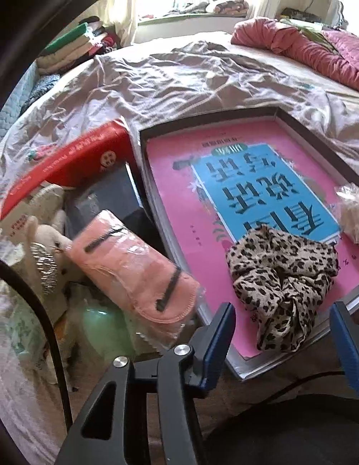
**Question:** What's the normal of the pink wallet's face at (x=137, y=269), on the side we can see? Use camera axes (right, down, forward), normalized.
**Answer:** (0.12, -0.52, -0.84)

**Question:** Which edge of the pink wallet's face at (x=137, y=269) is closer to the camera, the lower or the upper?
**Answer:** the lower edge

